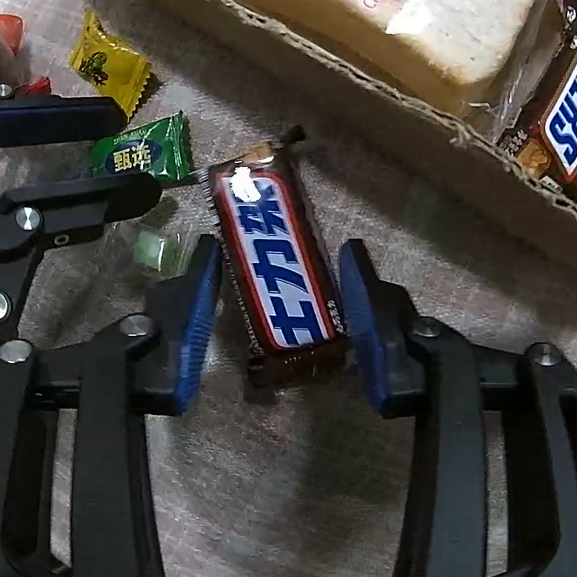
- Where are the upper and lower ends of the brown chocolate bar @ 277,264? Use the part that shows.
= 242,149 and 312,378
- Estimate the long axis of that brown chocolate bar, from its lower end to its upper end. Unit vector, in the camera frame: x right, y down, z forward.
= x=-0.29, y=-0.95, z=-0.07
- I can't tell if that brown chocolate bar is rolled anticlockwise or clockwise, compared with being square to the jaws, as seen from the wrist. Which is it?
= anticlockwise
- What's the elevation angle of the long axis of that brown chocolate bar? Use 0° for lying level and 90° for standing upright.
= 1 degree
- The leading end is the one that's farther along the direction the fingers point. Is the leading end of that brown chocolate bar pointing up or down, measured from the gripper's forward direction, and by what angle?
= 59 degrees up
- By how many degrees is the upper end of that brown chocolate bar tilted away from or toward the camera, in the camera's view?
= 0 degrees
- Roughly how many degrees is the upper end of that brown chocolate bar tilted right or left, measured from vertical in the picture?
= 17 degrees left
